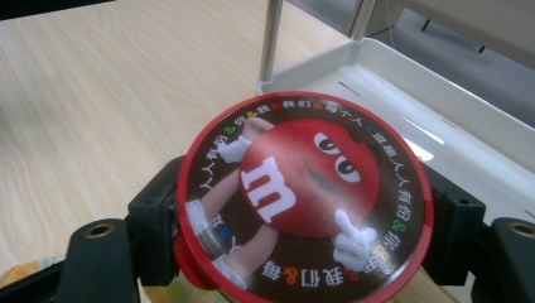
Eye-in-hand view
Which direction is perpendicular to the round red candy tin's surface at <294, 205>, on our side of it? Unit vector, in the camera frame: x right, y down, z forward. (0.03, -0.54, -0.84)
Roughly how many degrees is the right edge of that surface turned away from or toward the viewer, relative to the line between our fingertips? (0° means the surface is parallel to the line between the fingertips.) Away by 1°.
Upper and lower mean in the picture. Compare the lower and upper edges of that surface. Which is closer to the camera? Lower.
